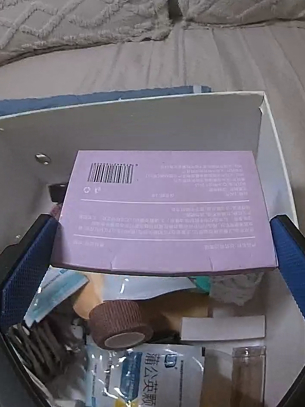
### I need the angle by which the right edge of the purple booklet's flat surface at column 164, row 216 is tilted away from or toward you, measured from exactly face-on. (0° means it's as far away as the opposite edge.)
Toward by 1°.

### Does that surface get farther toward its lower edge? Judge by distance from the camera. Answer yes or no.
No.

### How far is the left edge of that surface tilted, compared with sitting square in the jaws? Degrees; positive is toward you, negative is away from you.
-2

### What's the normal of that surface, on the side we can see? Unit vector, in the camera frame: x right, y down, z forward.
x=-0.06, y=-0.44, z=-0.90

